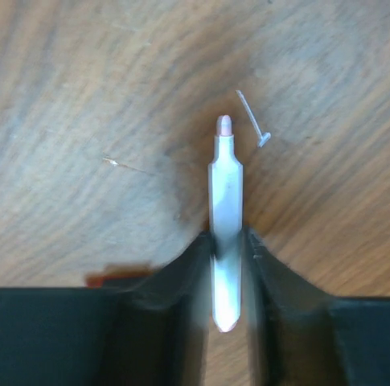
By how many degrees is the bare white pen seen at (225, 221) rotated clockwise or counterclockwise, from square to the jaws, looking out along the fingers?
0 degrees.
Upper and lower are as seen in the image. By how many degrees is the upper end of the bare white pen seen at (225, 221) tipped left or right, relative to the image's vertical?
0 degrees.
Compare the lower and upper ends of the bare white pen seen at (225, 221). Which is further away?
Lower.
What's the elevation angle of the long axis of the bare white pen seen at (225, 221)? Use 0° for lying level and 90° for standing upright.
2 degrees.
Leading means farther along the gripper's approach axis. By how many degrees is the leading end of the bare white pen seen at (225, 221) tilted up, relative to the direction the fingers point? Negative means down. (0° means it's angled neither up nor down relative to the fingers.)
65
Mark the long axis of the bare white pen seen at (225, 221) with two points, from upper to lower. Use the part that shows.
(225, 115) and (226, 331)
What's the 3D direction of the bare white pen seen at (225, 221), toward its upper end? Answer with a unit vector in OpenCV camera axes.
x=-0.04, y=-0.91, z=-0.41
